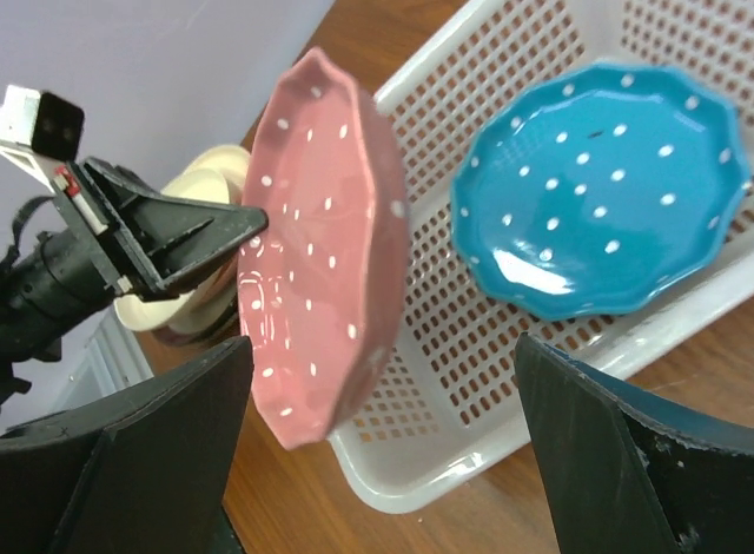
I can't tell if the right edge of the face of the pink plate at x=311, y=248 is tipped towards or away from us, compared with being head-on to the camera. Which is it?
towards us

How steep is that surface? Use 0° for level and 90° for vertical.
28 degrees

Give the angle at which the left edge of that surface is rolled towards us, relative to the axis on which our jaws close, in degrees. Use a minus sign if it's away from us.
-59

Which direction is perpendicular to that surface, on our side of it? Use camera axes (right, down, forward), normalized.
x=-0.87, y=-0.04, z=-0.49

